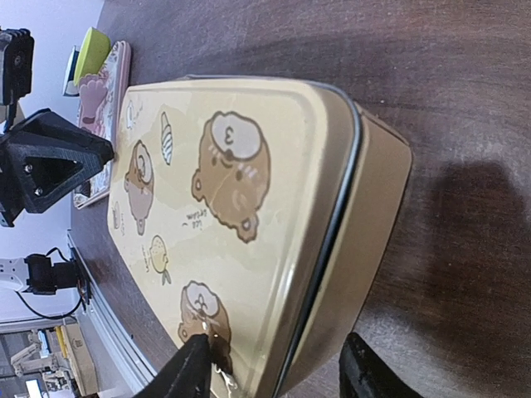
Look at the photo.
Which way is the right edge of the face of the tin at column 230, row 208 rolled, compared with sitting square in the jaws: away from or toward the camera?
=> toward
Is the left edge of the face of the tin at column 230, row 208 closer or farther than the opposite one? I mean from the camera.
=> farther
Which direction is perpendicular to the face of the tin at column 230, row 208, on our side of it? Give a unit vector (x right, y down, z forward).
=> [-0.72, -0.01, -0.69]
